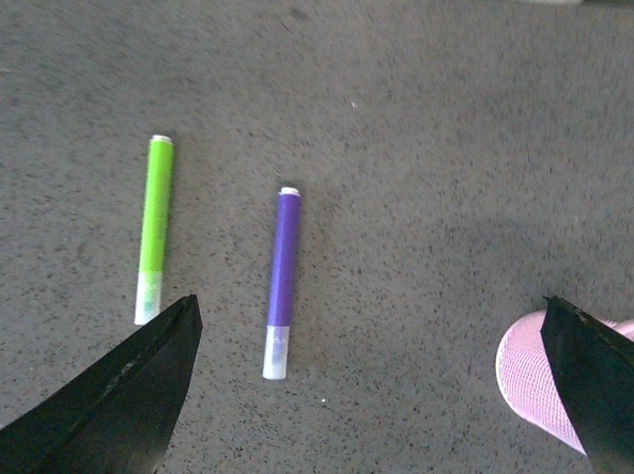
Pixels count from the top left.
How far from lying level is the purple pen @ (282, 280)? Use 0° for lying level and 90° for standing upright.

0 degrees

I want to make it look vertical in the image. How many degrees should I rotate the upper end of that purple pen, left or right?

turn it left by 5 degrees

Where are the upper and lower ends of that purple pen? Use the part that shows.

(290, 187) and (273, 379)

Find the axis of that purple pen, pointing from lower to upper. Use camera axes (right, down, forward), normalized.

[0.08, -0.99, 0.14]

